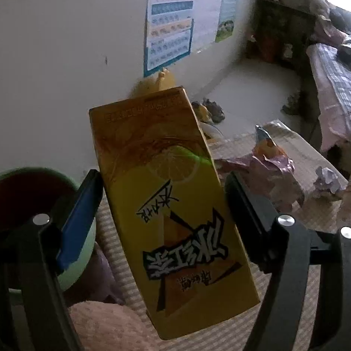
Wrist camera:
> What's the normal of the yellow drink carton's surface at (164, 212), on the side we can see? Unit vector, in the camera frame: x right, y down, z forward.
(0.05, -0.21, -0.98)
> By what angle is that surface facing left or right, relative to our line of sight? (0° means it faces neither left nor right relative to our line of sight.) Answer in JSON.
{"direction": "right", "degrees": 1}
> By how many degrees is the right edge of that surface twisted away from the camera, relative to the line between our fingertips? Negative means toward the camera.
0
